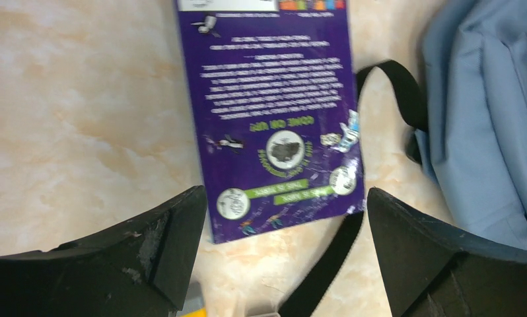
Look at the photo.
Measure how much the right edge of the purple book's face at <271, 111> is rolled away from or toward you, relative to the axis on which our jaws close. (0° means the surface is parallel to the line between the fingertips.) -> 19° away
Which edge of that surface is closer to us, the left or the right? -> left
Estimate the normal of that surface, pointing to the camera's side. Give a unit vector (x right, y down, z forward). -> [0.25, 0.09, -0.96]
